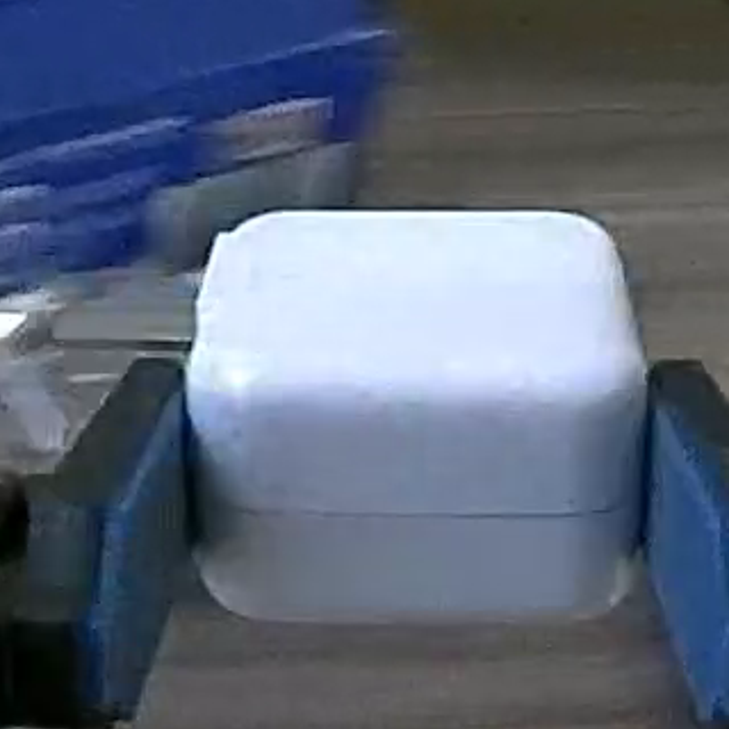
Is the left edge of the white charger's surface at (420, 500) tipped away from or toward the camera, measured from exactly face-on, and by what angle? away from the camera by 1°
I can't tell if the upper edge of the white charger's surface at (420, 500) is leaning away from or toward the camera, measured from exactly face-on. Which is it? toward the camera
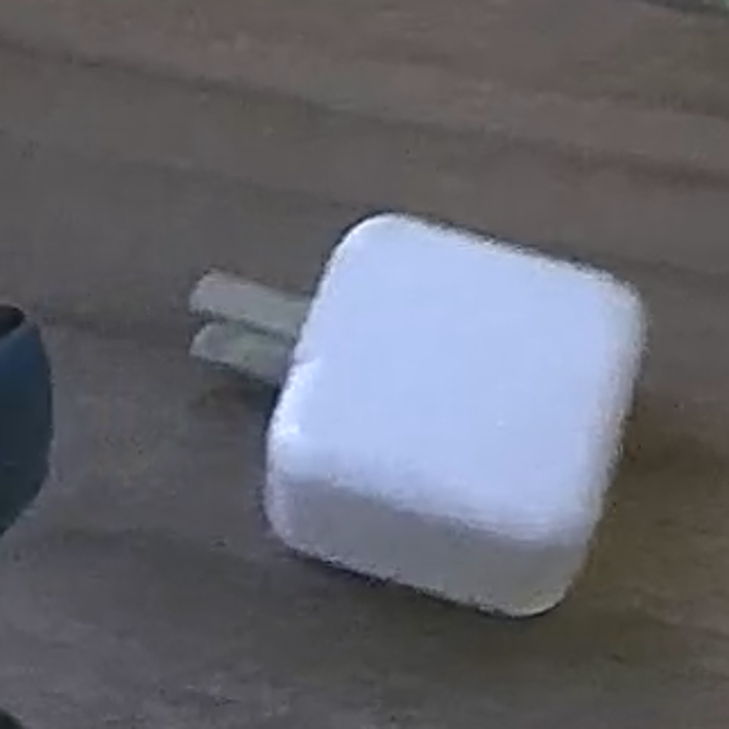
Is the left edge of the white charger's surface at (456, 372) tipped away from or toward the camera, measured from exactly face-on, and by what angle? toward the camera by 5°
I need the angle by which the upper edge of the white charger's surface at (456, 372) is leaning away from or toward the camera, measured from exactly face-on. away from the camera by 28°
